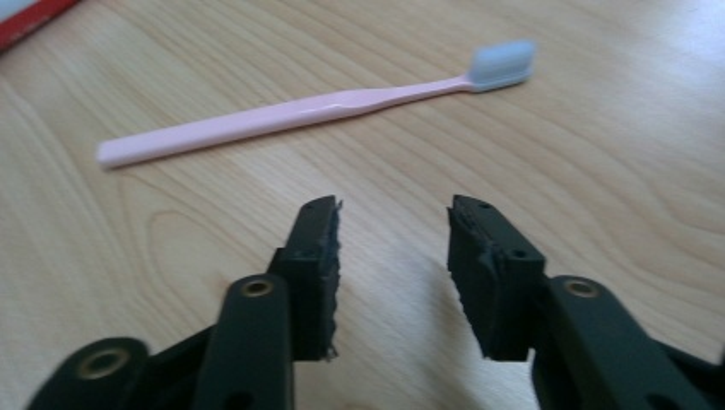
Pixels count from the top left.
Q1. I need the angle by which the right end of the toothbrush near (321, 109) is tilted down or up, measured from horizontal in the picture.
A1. Up by 12 deg.

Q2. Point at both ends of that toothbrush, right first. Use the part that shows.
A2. (536, 66) and (96, 156)

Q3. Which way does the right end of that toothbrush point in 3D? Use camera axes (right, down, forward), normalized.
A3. (0.98, -0.21, 0.04)

